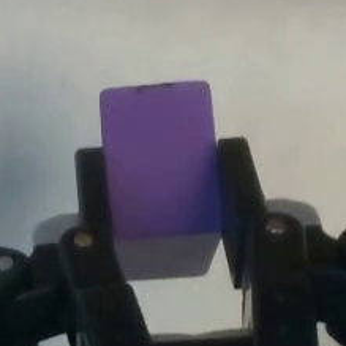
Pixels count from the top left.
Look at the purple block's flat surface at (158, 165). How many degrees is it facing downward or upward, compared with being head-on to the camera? 25 degrees up
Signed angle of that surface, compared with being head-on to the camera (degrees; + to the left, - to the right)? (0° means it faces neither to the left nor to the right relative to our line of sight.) -2
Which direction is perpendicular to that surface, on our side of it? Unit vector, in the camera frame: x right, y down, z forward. [0.05, -0.41, -0.91]
